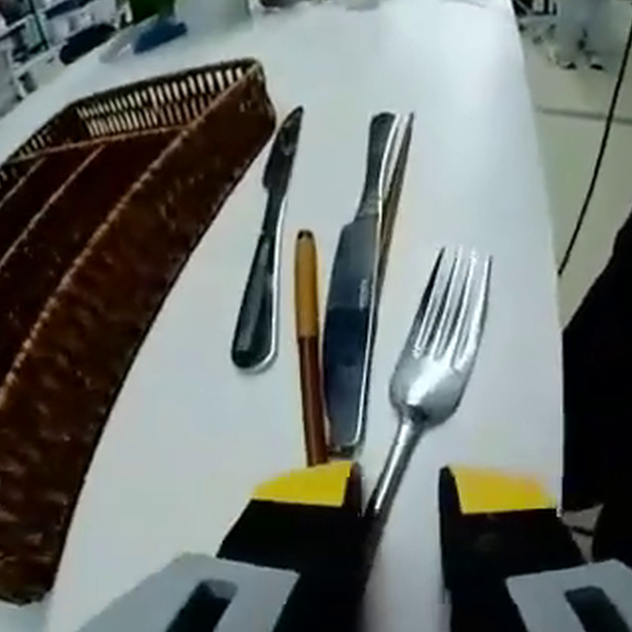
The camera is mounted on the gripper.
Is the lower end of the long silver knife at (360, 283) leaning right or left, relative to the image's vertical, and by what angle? 11° left
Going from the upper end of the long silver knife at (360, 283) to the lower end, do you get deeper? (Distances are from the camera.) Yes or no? no
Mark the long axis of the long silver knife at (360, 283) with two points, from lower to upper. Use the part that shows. (330, 453) and (395, 113)
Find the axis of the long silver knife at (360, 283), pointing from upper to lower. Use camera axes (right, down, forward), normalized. [-0.21, 0.79, -0.58]
